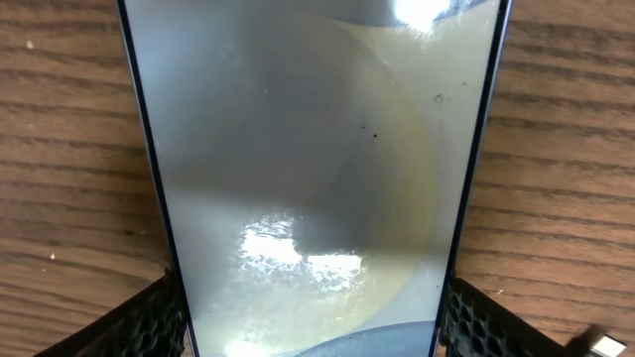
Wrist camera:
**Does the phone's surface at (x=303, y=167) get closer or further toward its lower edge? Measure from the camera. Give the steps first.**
Normal (right, down, forward): x=-0.01, y=0.35, z=-0.94
Result: Further

